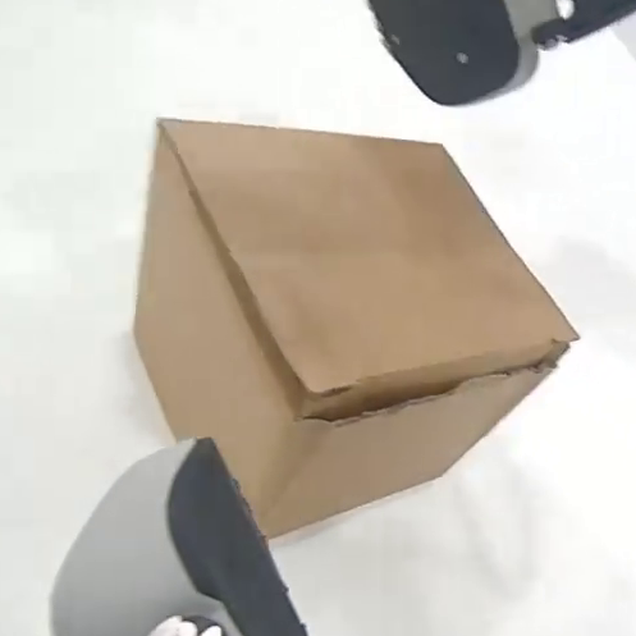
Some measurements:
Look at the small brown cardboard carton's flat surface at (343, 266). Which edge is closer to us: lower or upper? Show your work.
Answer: Normal (right, down, forward): x=0.25, y=-0.64, z=-0.73
Result: Lower
